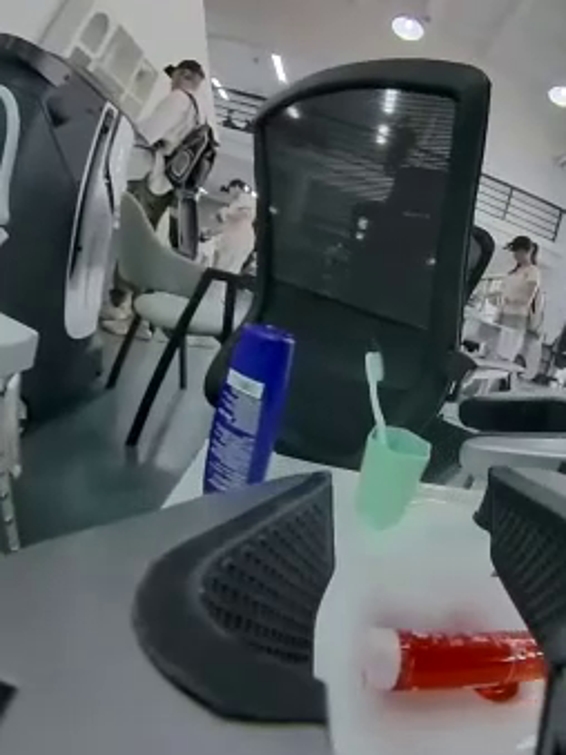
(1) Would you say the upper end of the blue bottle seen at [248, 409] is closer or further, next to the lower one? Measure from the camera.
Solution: closer
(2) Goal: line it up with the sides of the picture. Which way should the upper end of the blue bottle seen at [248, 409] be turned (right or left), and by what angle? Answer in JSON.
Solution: {"turn": "left", "degrees": 13}
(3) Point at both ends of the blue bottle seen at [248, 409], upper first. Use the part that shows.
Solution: [270, 326] and [230, 498]
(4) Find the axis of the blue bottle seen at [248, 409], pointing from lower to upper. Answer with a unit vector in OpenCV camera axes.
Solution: x=0.24, y=-0.92, z=-0.30
